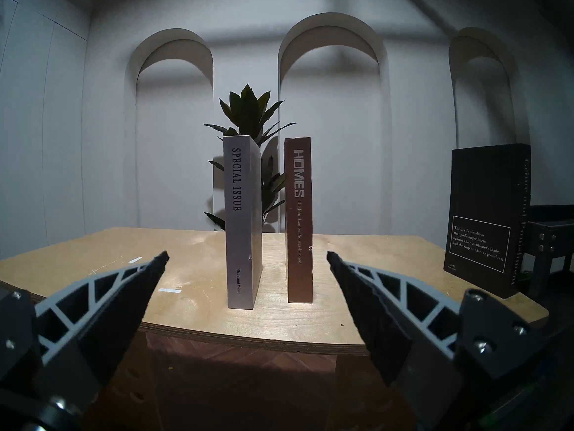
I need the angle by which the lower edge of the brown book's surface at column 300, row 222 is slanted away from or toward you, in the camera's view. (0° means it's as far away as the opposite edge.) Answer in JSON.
{"direction": "away", "degrees": 11}

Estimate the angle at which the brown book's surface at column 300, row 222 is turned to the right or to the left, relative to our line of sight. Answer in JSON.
{"direction": "right", "degrees": 3}

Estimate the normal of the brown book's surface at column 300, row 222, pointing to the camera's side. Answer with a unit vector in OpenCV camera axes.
(0.00, 0.16, -0.99)

